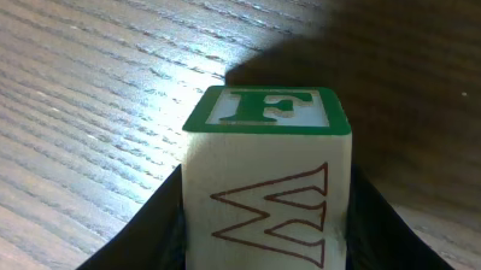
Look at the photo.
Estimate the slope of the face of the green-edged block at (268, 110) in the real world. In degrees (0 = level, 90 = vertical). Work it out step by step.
Normal (right, down, forward): (-0.02, -0.90, -0.43)
Up: (-0.27, 0.37, -0.89)
Result: 87 degrees
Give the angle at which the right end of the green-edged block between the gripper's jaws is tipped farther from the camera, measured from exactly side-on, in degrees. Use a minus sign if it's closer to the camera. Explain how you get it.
Ends: right (349, 110); left (184, 108)
Axis, left to right (right, down, forward): (1.00, 0.02, -0.09)
Result: -1
